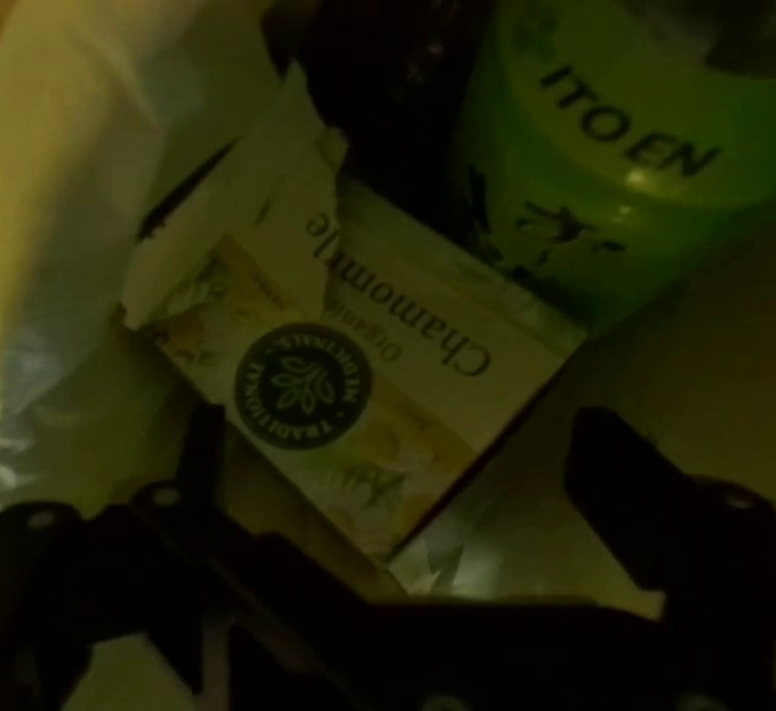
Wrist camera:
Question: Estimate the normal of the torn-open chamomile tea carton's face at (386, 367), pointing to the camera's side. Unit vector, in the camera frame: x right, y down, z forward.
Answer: x=-0.09, y=-0.35, z=-0.93

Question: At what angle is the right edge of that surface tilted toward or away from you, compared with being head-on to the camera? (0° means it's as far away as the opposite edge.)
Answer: 6° toward.

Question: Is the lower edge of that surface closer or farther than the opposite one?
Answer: Closer.

